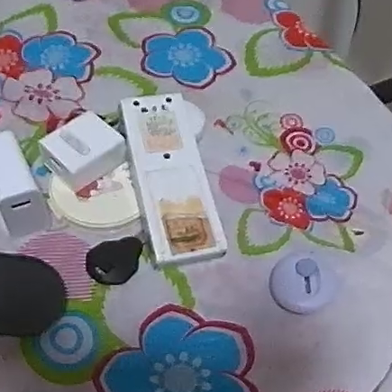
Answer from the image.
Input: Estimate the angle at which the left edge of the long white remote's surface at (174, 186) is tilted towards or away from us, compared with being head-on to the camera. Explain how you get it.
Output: Normal (right, down, forward): x=0.14, y=-0.42, z=-0.90
Result: Towards us by 7 deg
